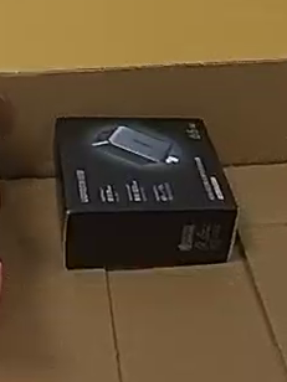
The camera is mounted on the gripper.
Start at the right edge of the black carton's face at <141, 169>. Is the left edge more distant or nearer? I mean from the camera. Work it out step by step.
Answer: Normal (right, down, forward): [0.11, -0.78, -0.61]
Result: nearer
